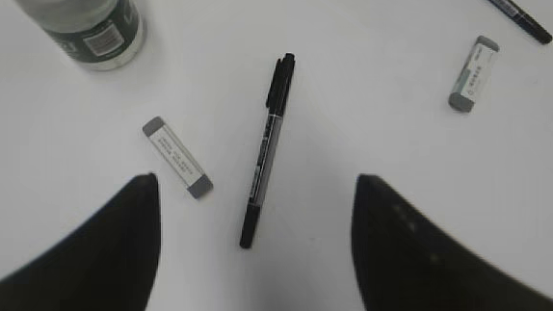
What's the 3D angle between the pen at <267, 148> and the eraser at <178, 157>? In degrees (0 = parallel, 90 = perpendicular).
53 deg
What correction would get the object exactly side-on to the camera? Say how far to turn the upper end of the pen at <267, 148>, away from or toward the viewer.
turn it 9 deg toward the viewer
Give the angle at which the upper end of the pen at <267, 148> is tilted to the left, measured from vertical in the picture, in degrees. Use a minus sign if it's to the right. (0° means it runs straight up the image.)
-12
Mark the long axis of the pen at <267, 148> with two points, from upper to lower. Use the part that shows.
<288, 53> and <245, 248>
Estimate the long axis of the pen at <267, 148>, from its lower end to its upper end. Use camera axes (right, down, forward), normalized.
(0.21, -0.97, 0.14)
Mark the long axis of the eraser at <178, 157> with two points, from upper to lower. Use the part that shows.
<149, 121> and <206, 192>
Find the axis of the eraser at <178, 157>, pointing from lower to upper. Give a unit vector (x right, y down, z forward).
(-0.66, -0.75, 0.07)
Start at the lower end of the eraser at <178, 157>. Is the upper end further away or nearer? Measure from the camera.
further away
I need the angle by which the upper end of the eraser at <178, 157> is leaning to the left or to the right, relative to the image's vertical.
39 deg left
